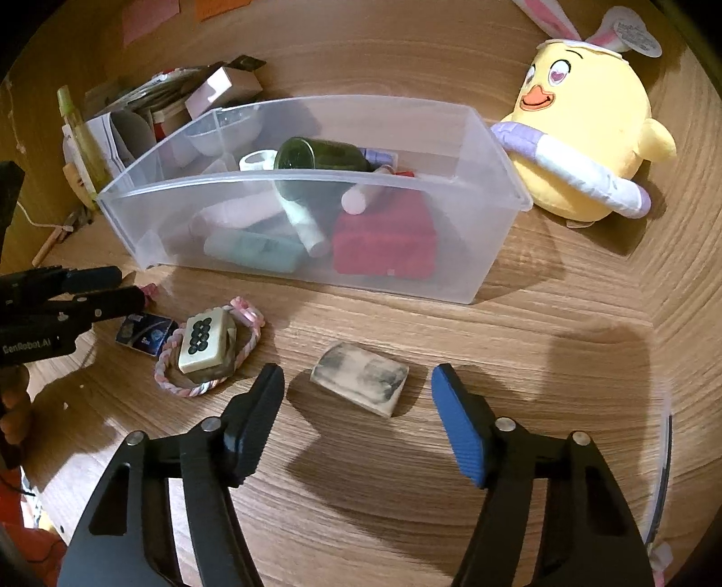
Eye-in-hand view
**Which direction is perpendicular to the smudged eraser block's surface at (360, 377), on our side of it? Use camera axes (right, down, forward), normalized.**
(-0.02, -0.63, -0.78)

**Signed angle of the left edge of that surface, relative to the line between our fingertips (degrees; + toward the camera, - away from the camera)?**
-2

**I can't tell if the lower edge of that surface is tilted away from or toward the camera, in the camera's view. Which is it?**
Toward

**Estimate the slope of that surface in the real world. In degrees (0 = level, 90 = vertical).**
1°

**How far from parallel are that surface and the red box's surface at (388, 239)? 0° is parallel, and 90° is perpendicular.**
85°

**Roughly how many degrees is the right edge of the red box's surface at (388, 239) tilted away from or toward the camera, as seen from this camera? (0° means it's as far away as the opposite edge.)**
10° toward

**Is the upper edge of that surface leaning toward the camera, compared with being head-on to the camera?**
Yep

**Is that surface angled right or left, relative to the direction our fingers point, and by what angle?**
15° left

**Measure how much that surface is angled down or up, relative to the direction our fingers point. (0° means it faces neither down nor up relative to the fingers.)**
43° down

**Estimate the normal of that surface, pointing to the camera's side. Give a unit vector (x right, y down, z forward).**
(-0.18, 0.82, -0.54)

